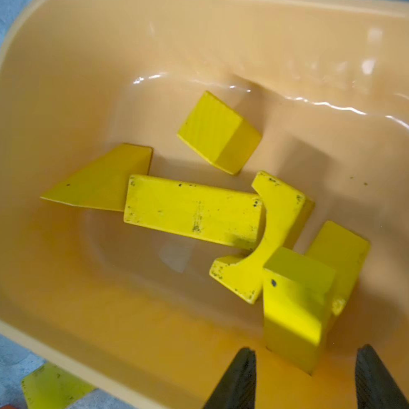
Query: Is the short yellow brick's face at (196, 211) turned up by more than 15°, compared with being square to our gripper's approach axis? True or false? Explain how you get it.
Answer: Normal (right, down, forward): (-0.50, -0.04, -0.87)
Fingers: (0.29, -0.45, 0.84)
Result: True.
